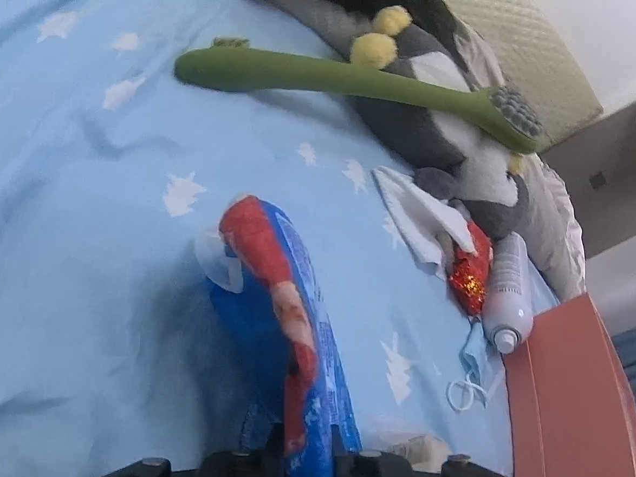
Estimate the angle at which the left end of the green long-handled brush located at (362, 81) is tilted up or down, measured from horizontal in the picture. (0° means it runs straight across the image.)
up by 9 deg
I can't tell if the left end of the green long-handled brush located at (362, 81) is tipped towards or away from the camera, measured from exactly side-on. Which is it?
towards
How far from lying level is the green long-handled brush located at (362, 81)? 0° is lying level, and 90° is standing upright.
19 deg
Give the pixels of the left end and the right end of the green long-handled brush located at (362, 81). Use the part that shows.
(174, 70) and (543, 129)
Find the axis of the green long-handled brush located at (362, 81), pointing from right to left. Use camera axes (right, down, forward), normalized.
(-0.85, 0.11, -0.52)
